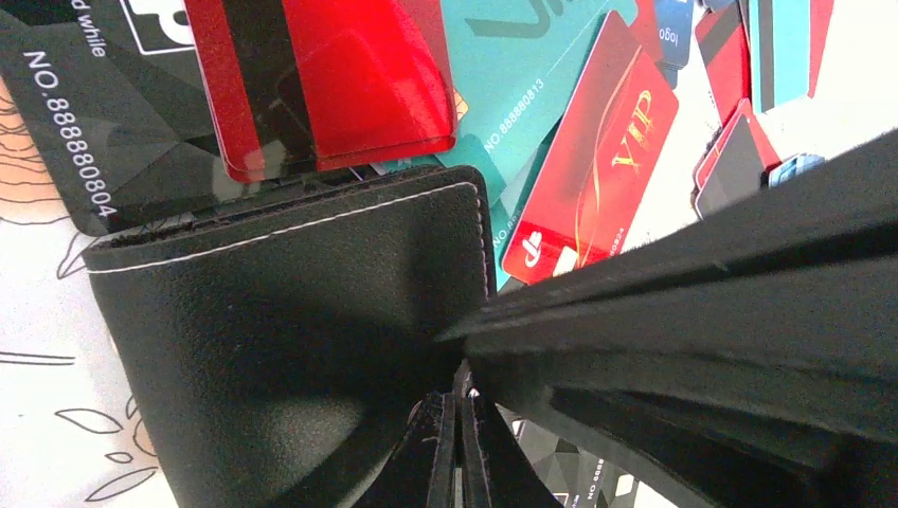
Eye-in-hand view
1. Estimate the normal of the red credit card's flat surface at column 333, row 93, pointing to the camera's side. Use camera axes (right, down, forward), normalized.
[0.55, 0.14, -0.83]
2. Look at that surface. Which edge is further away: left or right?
Right
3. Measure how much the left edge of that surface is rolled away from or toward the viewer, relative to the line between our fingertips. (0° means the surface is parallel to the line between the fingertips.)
34° toward
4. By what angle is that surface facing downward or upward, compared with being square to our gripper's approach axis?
14° up
